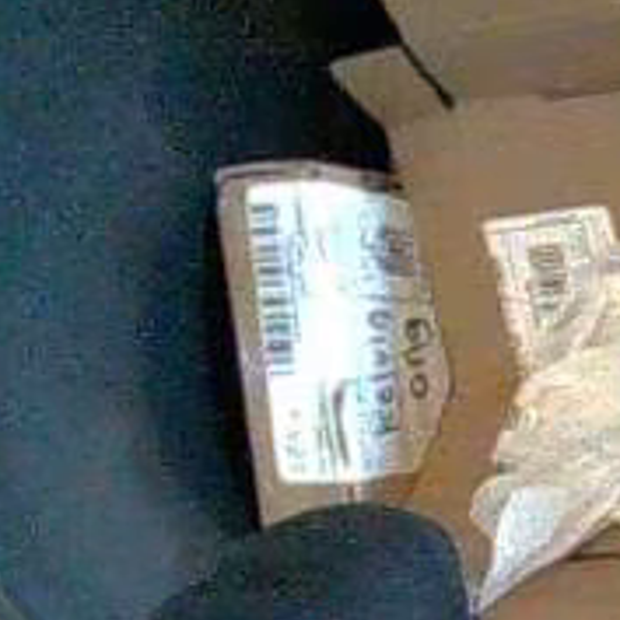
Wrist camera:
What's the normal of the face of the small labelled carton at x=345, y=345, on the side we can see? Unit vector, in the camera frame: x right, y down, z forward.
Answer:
[0.01, -0.01, -1.00]
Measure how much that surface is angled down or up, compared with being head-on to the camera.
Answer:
Down by 1°
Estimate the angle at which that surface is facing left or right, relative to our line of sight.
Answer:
Right by 2°
